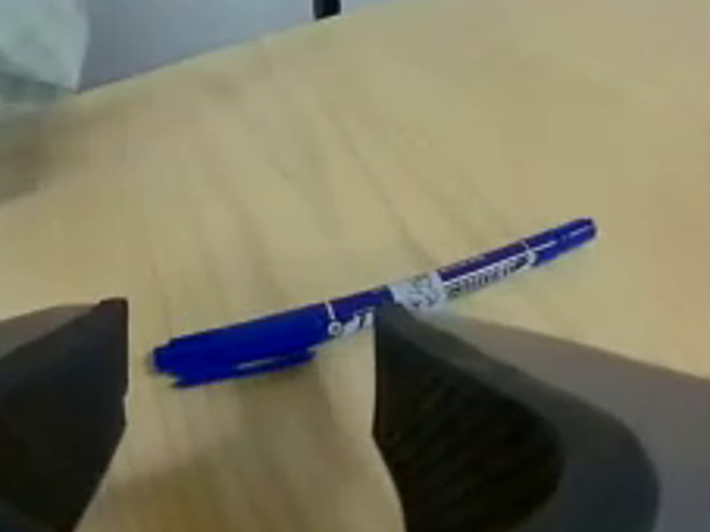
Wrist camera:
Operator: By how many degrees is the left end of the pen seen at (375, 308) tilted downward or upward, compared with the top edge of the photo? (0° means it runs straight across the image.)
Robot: 18 degrees down.
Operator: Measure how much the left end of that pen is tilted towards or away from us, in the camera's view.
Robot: 15 degrees towards.
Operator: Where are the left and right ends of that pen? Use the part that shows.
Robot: (154, 367) and (591, 221)
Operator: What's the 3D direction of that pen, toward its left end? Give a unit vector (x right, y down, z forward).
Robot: (-0.94, 0.29, -0.20)
